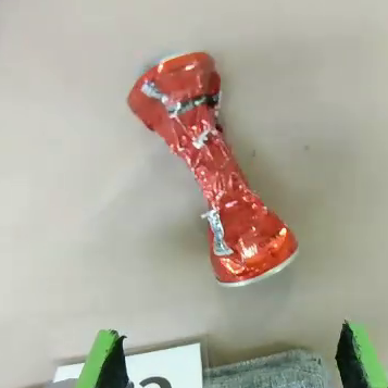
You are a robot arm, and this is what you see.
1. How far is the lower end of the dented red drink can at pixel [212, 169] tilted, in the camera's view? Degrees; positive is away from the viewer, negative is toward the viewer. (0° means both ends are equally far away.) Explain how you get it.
Ends: lower [263, 278]; upper [160, 60]
Axis, upper to lower (right, down, forward): x=0.43, y=0.90, z=0.10
Result: 4
